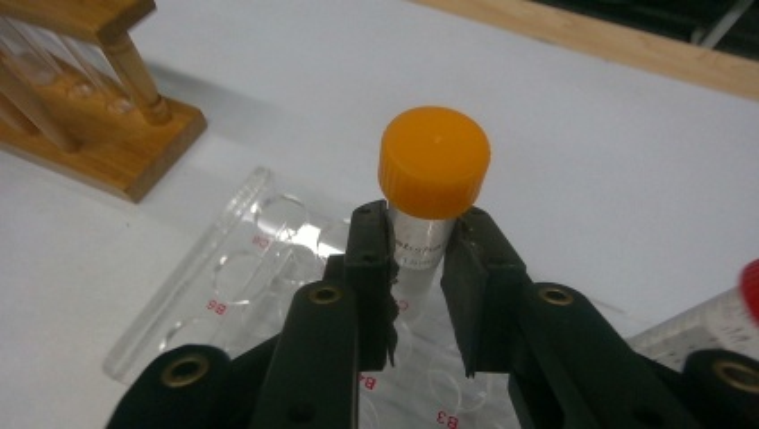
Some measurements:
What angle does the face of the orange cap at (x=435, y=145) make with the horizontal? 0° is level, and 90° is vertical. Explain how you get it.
Normal (right, down, forward): x=0.01, y=-0.48, z=-0.88
Up: x=0.05, y=-0.54, z=-0.84
Result: 5°

